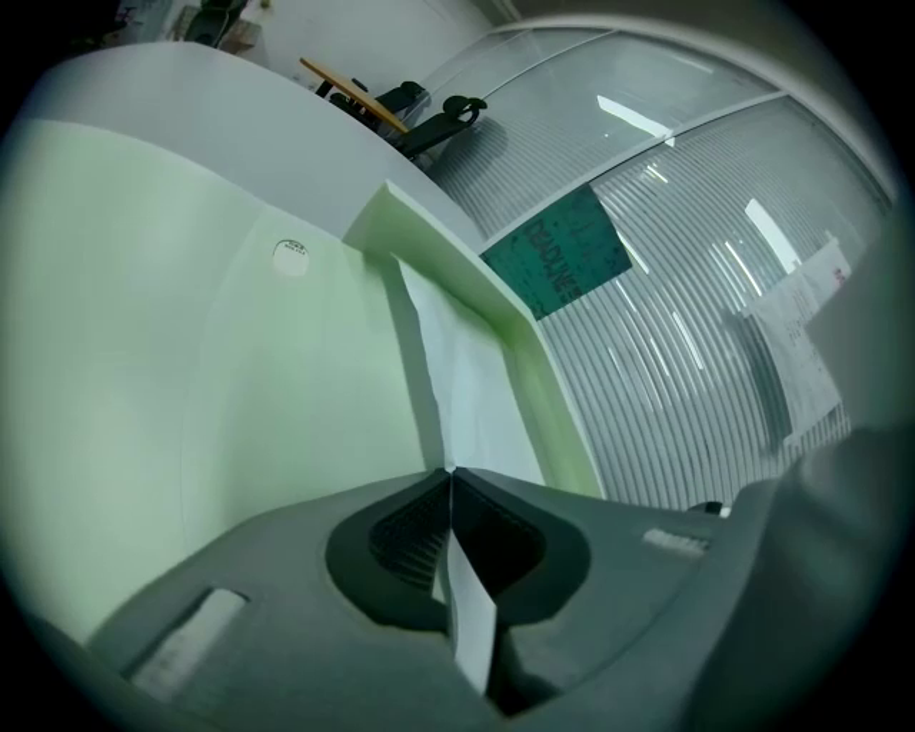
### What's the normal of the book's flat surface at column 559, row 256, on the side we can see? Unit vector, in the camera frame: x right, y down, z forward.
[-0.22, 0.54, -0.81]

